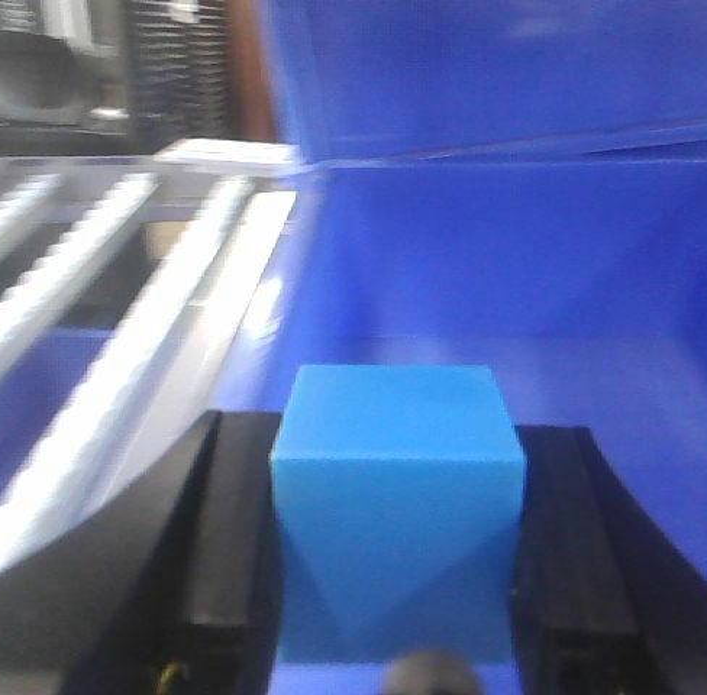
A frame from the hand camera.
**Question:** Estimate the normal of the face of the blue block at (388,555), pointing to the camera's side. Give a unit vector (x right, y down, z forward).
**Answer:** (-0.06, 0.47, -0.88)

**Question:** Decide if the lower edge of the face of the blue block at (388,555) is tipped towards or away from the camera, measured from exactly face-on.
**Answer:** away

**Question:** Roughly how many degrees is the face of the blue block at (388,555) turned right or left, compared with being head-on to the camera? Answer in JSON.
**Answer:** {"direction": "left", "degrees": 1}

